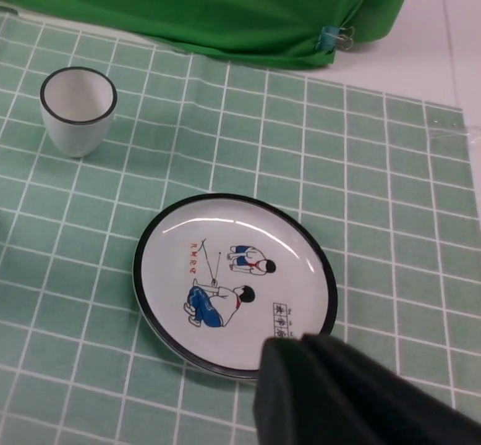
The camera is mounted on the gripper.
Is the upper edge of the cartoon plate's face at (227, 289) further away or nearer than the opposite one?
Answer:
further away
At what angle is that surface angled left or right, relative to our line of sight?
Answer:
right by 16°
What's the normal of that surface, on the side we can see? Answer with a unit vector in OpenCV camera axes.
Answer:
(0.27, -0.50, -0.82)
